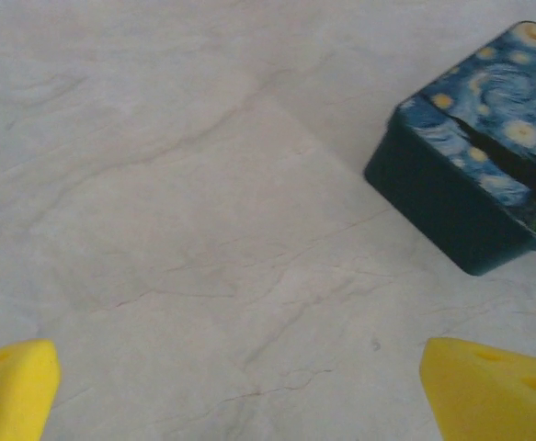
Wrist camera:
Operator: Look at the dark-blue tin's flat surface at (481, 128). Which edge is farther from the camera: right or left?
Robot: Right
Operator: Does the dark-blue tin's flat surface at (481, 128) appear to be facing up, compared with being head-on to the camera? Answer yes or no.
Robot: Yes
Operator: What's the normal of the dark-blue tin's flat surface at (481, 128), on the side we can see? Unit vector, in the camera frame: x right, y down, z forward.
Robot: (0.09, -0.42, -0.90)
